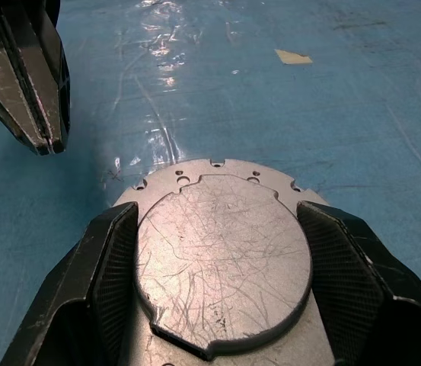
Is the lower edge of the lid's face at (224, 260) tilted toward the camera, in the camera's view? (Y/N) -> Y
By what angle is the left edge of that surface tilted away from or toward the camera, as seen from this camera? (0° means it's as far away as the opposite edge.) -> 5 deg toward.
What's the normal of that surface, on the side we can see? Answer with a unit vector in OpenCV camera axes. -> x=0.03, y=-0.71, z=-0.70
